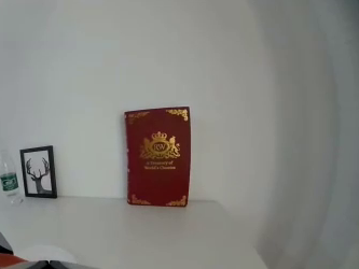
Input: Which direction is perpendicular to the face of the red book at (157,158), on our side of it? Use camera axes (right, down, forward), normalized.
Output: (0.18, 0.00, -0.98)
